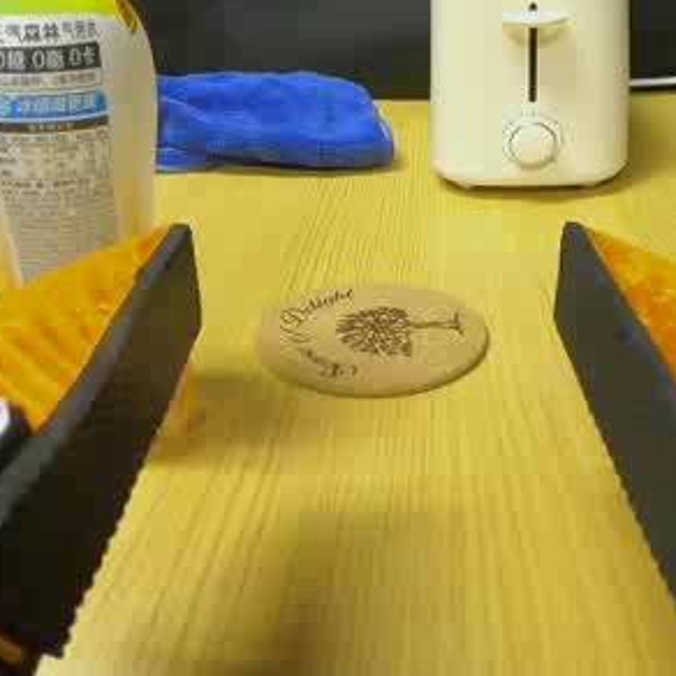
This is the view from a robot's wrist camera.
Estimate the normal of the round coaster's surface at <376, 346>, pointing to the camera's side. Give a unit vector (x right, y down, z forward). [-0.07, -0.80, -0.60]
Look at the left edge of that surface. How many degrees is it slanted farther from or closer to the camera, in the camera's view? farther by 6°
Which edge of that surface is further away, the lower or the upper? upper
